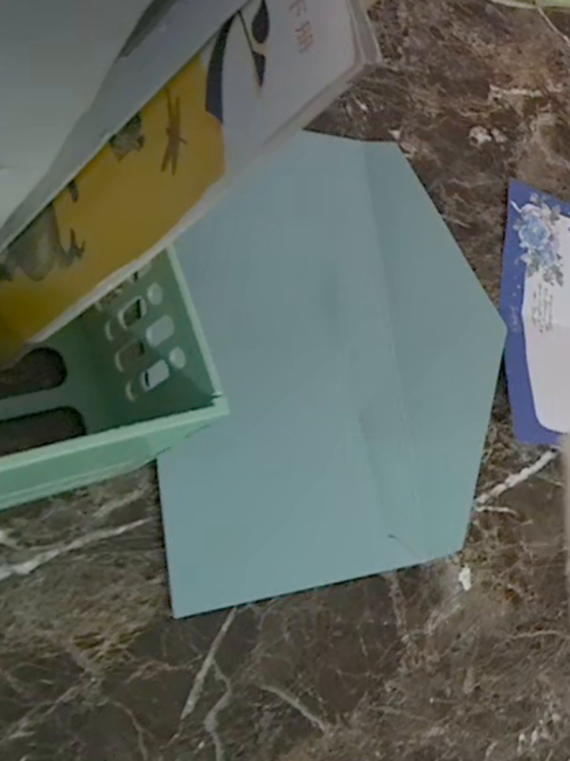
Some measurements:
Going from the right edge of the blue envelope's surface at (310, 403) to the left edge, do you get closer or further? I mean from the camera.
Closer.
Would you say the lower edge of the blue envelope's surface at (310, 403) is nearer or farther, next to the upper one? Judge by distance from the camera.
Nearer.
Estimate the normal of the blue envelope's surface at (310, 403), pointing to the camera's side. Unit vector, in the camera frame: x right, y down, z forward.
(0.39, -0.27, -0.88)
